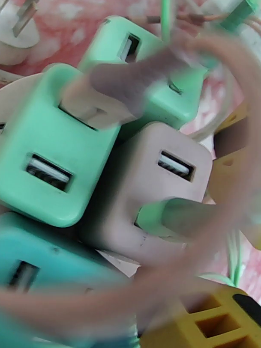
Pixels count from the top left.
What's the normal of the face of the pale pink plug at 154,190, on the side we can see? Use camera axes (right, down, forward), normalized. x=0.42, y=-0.08, z=-0.90
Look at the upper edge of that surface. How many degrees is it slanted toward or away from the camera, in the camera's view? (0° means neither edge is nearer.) 2 degrees away
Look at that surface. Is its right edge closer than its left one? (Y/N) N
